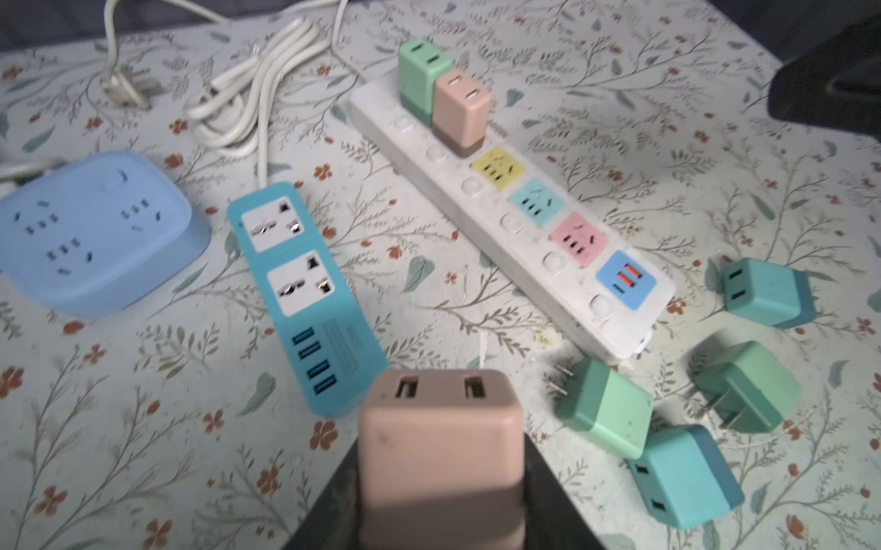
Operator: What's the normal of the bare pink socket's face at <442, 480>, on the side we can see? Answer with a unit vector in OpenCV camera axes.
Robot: (-0.02, 0.07, -1.00)
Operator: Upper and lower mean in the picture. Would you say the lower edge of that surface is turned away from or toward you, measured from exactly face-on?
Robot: Away
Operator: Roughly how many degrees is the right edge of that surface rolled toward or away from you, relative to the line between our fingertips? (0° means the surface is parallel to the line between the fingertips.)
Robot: 2 degrees toward
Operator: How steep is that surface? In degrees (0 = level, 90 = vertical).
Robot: 30 degrees
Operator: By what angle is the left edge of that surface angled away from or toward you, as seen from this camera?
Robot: 1 degree away
